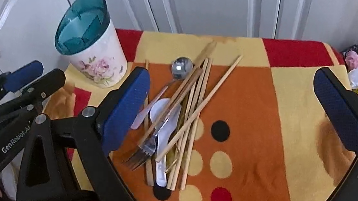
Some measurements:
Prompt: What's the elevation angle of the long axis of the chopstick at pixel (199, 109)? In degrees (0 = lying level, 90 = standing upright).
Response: 3 degrees.

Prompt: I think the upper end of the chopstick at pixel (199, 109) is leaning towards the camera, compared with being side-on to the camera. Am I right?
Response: No.

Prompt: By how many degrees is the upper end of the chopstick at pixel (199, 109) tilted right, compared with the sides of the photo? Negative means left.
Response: 39

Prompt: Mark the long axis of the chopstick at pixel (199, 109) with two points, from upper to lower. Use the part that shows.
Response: (241, 54) and (156, 161)

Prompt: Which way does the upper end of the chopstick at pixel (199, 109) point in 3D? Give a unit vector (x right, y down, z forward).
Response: (0.63, -0.73, 0.25)

